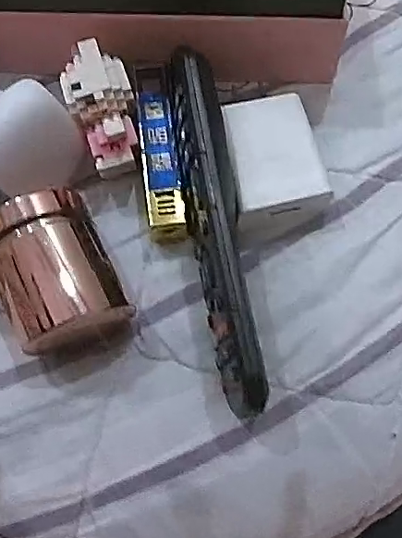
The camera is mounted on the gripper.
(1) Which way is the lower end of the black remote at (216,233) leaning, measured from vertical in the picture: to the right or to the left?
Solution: Right
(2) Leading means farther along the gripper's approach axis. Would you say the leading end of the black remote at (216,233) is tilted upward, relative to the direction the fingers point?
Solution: Yes
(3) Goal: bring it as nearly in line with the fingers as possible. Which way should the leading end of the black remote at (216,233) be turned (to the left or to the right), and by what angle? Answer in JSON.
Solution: {"turn": "right", "degrees": 10}
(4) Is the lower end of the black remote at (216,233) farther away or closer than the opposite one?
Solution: Closer
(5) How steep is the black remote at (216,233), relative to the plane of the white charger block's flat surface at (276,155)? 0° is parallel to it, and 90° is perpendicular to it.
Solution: 1 degree
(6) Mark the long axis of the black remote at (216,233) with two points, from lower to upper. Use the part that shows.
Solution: (247,418) and (186,45)
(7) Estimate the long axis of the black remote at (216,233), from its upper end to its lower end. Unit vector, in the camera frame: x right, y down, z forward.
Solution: (0.14, 0.96, -0.25)
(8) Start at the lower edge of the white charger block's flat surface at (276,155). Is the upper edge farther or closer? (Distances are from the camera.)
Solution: Farther
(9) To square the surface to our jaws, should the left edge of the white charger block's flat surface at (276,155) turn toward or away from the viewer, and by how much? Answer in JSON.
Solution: {"turn": "toward", "degrees": 1}
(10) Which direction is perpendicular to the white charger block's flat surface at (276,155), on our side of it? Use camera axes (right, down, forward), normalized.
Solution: (0.00, -0.27, -0.96)
